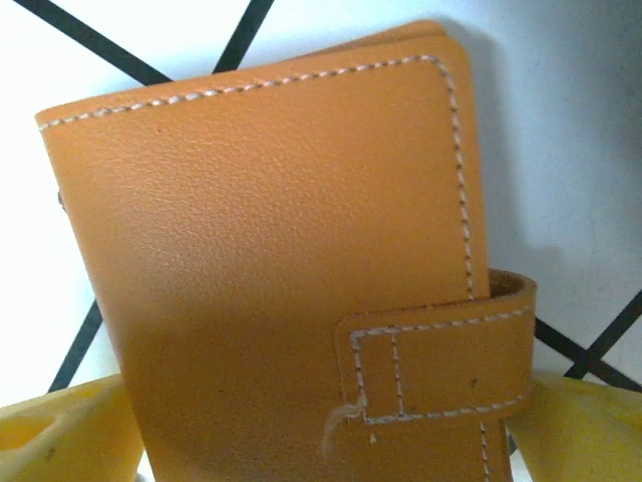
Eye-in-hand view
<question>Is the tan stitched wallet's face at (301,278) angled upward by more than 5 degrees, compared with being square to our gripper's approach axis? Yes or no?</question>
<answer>yes</answer>
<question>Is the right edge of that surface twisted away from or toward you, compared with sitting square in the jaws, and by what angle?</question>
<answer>3 degrees toward</answer>
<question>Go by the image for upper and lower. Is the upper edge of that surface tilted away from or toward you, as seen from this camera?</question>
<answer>toward</answer>
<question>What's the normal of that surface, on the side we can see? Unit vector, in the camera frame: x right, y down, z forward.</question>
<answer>(-0.06, 0.20, -0.98)</answer>
